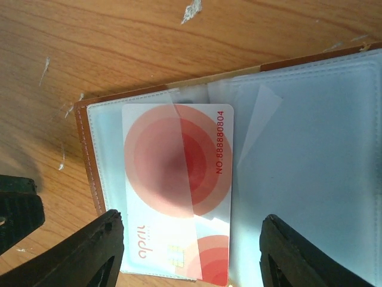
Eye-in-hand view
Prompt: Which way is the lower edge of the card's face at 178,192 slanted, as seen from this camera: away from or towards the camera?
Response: Away.

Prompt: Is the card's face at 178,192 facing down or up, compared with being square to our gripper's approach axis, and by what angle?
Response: Up by 17 degrees.

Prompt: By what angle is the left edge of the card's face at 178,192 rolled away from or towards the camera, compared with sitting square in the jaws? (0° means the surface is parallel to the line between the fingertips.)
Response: Away by 18 degrees.

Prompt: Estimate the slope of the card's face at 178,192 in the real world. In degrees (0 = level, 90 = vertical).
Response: 1 degree.

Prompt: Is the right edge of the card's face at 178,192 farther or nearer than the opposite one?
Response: Nearer.

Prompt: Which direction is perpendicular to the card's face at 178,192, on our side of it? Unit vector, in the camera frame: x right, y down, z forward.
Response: x=-0.33, y=0.18, z=-0.93

